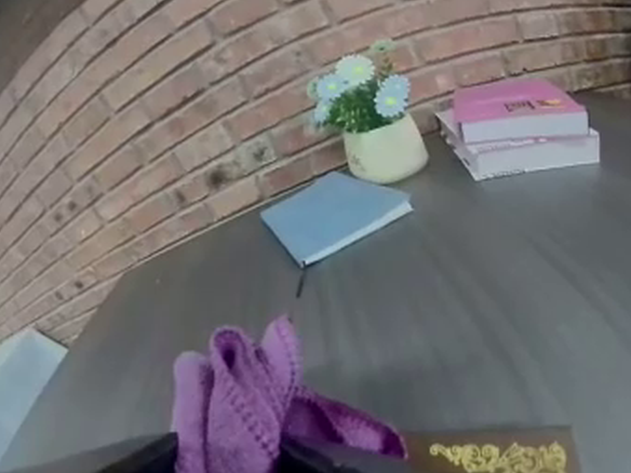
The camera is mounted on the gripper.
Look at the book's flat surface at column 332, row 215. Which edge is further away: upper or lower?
the upper edge
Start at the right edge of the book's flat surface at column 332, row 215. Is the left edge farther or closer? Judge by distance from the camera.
farther
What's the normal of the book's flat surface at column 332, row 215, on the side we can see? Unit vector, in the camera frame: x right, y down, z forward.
(-0.36, -0.80, -0.47)
